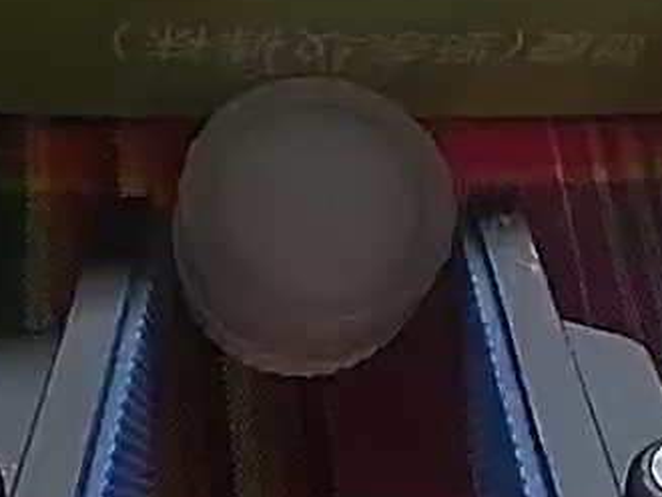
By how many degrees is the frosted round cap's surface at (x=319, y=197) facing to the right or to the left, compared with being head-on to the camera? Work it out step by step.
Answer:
Normal (right, down, forward): x=0.21, y=-0.32, z=-0.92
Result: to the right by 12 deg
